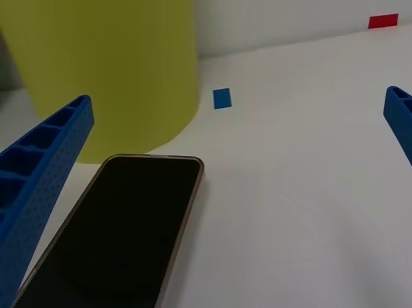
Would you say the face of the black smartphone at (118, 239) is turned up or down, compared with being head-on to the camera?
Up.
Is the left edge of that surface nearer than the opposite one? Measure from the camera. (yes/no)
No.
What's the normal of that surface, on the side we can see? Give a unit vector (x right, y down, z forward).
x=-0.14, y=-0.75, z=-0.64
